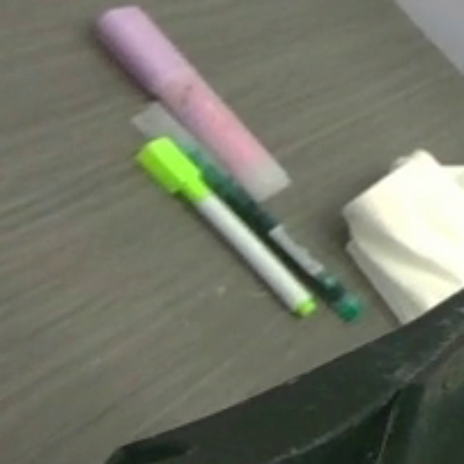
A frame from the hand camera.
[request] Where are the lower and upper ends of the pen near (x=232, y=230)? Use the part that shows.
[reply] (x=311, y=313) and (x=148, y=142)
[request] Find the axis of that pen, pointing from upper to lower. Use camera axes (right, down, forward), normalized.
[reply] x=0.64, y=0.75, z=-0.14
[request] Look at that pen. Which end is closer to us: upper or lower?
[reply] The lower end.
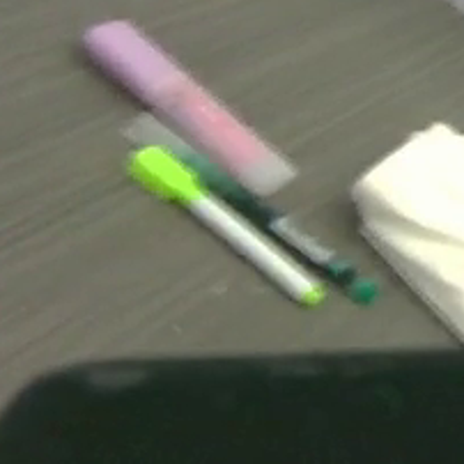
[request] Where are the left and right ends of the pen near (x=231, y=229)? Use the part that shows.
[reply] (x=136, y=151) and (x=319, y=302)
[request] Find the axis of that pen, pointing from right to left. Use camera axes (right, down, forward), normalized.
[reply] x=-0.70, y=-0.68, z=0.23
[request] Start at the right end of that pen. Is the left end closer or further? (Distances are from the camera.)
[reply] Further.
